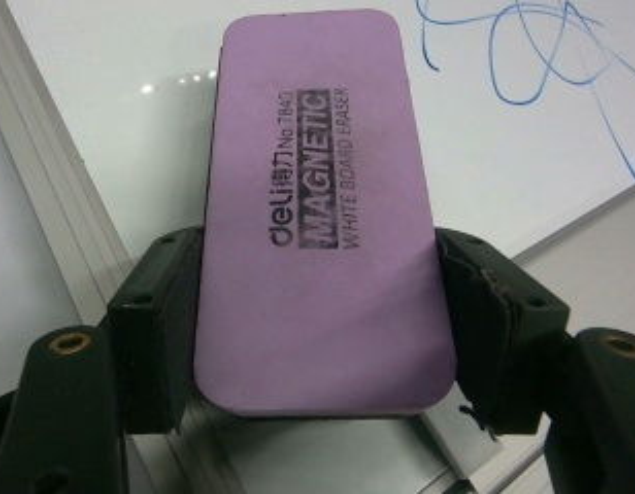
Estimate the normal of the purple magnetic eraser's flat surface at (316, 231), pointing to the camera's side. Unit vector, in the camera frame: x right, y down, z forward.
(0.05, -0.38, -0.92)
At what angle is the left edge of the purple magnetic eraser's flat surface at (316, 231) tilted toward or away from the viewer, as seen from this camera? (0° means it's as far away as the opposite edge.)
Toward by 3 degrees.
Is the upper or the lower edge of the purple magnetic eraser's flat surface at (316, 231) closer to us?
Lower.
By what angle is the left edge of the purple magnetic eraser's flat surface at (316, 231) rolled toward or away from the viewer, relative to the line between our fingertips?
Away by 2 degrees.
